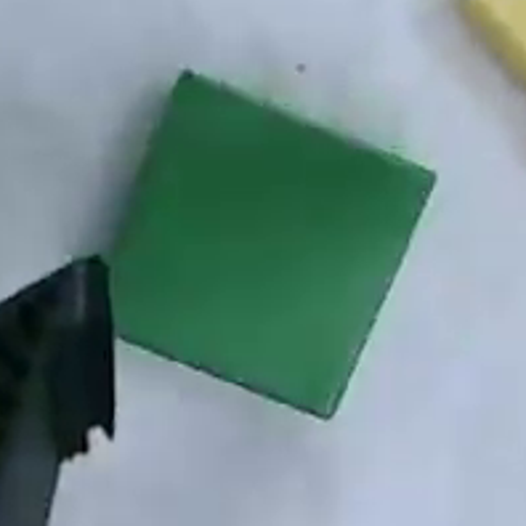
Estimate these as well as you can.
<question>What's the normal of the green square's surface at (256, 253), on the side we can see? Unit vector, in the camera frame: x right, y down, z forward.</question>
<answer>[0.06, 0.13, -0.99]</answer>
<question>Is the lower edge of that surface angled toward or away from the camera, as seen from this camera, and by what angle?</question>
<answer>away by 7 degrees</answer>
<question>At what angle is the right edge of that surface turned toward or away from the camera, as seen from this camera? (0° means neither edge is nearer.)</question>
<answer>away by 3 degrees</answer>
